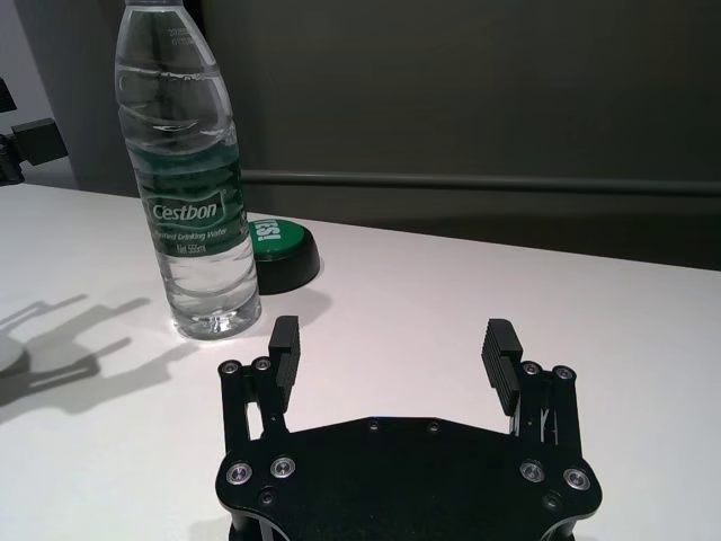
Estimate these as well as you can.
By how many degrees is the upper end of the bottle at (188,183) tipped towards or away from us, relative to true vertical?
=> away by 1 deg
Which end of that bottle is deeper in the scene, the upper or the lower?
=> lower
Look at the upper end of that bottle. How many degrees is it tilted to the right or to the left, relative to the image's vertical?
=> left by 12 deg
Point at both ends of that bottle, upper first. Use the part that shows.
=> (148,0) and (222,337)
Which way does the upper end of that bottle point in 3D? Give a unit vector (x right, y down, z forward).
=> x=-0.02, y=-0.87, z=-0.49
